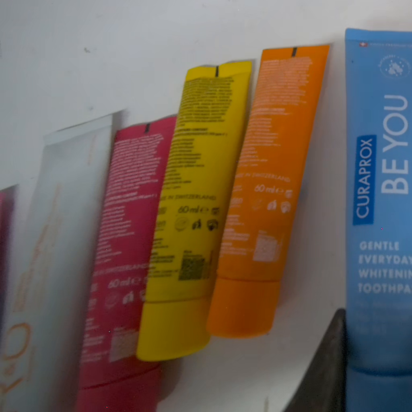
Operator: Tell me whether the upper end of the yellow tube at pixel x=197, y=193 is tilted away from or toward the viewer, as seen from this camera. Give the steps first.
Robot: Ends: upper x=222, y=51; lower x=168, y=360
Axis, lower to upper (right, down, forward): [0.11, -0.98, 0.18]
Result: away from the viewer
